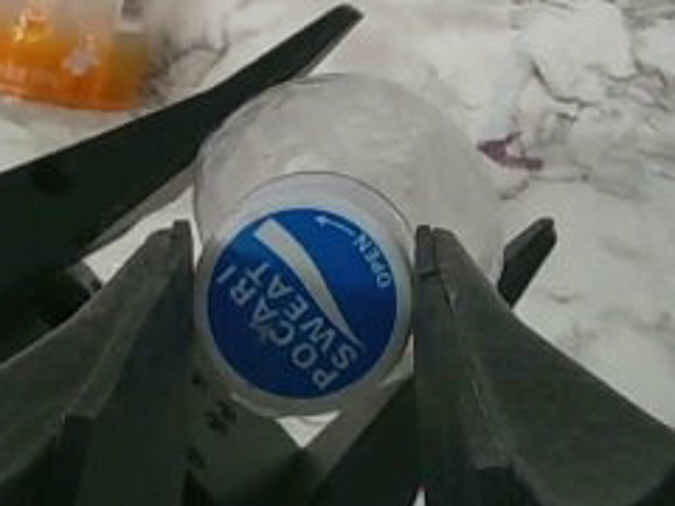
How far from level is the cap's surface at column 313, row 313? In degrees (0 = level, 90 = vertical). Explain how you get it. Normal (right, down, forward): [0.01, 0.18, -0.98]
Up: [-0.29, 0.18, -0.94]
Result: 18°
